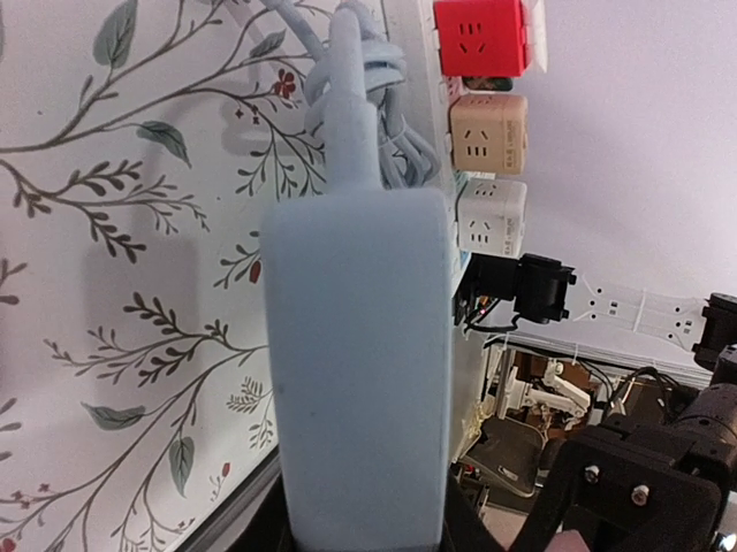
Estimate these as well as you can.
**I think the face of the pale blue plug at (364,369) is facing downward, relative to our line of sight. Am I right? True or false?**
true

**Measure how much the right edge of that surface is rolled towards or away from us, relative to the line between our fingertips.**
4 degrees towards

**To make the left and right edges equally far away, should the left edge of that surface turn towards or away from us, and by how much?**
turn it 5 degrees towards us

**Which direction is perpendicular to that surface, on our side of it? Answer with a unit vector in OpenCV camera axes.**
(-0.07, 0.10, -0.99)

